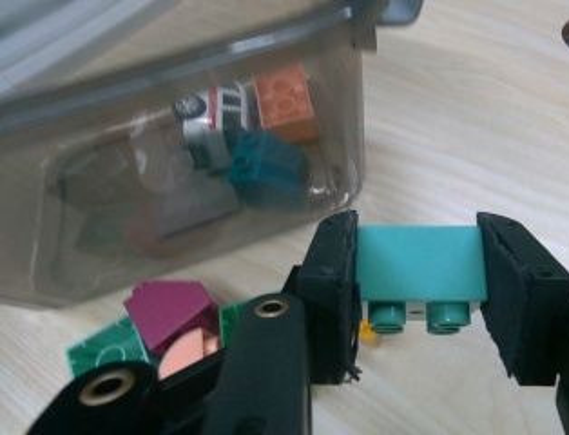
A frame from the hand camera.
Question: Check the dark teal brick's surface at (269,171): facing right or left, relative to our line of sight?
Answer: Right

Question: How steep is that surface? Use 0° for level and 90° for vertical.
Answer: 85 degrees

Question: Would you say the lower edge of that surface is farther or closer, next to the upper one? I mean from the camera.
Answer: Farther

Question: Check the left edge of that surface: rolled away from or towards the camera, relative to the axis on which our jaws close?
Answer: Towards

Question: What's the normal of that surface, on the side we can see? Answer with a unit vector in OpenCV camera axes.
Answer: [0.25, 0.85, -0.47]

